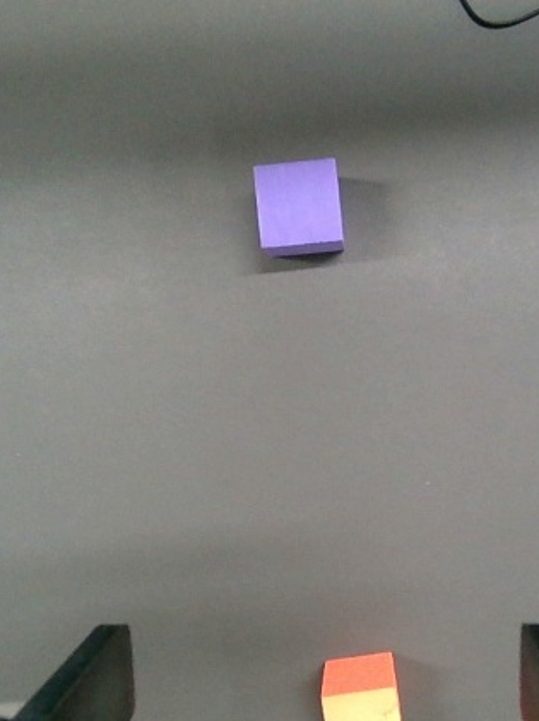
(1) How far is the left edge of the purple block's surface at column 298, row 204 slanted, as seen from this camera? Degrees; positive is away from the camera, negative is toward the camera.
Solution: 6
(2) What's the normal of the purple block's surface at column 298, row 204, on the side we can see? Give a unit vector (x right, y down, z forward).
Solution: (-0.14, 0.07, -0.99)
